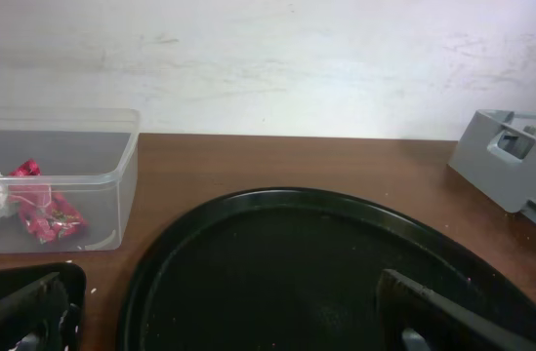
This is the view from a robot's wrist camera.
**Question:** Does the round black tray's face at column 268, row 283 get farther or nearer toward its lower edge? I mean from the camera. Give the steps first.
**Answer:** Normal (right, down, forward): [0.13, -0.86, -0.50]
Result: nearer

